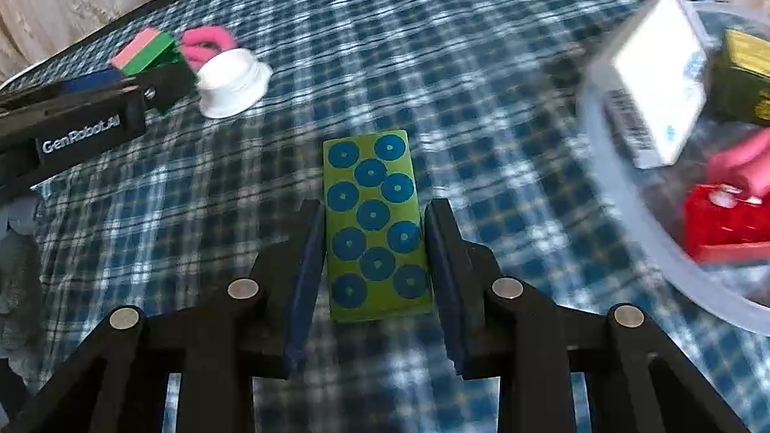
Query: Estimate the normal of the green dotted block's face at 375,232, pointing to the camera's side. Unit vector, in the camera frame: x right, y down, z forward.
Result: (-0.04, -0.32, -0.95)
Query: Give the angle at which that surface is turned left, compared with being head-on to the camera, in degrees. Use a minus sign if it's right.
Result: 4
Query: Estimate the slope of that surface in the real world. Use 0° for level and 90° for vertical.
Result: 15 deg
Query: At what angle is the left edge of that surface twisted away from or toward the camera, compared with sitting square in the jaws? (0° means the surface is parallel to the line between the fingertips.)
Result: away from the camera by 3 deg
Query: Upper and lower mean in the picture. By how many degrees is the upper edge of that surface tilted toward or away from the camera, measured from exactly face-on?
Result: away from the camera by 17 deg
